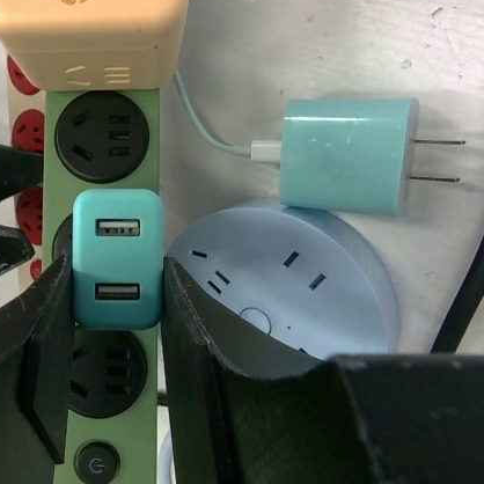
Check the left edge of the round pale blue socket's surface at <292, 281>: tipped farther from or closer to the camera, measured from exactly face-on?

Farther from the camera.

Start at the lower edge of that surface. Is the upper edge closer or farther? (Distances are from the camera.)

Closer.

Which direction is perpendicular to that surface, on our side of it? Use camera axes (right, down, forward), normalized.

(-0.39, 0.14, -0.91)

